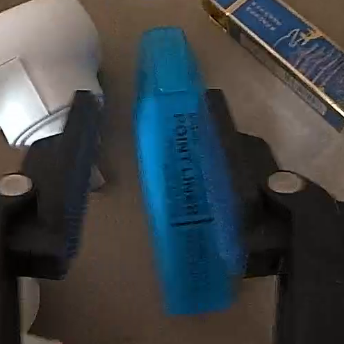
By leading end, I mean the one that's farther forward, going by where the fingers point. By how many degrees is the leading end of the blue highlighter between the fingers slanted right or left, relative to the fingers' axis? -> 6° left
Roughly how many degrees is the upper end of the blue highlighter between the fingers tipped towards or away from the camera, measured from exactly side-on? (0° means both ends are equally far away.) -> 16° away
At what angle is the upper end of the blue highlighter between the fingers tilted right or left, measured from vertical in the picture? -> 7° left
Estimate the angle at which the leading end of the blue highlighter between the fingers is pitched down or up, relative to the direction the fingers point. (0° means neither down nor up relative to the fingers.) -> 36° up
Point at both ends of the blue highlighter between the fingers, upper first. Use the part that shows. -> (158, 28) and (195, 314)
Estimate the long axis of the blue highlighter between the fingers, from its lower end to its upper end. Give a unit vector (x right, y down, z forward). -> (-0.12, -0.96, 0.25)
